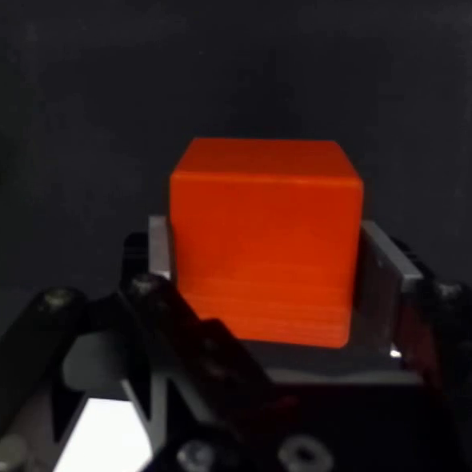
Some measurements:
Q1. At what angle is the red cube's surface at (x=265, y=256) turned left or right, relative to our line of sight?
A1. left by 3 degrees

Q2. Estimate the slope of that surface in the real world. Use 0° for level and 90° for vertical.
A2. 3 degrees

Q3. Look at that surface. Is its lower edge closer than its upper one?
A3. no

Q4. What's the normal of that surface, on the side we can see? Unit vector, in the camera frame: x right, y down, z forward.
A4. x=-0.09, y=0.28, z=-0.96

